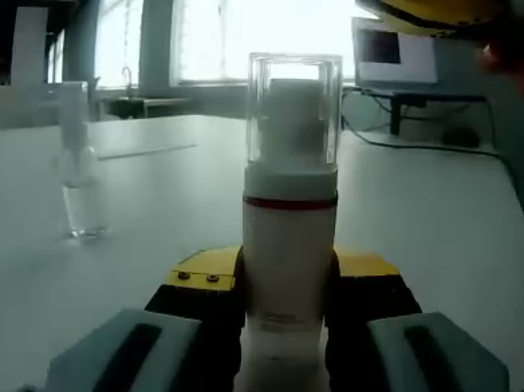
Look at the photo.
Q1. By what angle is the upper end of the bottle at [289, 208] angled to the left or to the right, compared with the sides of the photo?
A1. To the right by 2 deg

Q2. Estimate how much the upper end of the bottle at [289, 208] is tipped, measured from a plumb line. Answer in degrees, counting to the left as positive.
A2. -1

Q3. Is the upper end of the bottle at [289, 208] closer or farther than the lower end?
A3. Closer

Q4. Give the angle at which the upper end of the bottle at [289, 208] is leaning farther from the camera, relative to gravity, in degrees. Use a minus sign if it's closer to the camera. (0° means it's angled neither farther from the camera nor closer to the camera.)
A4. 3

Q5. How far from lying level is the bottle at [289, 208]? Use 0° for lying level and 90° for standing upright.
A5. 87 deg

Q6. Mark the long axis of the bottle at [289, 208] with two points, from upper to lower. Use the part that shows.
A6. [292, 54] and [282, 358]

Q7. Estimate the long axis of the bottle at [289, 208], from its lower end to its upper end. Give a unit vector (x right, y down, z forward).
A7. x=0.01, y=-0.96, z=-0.29

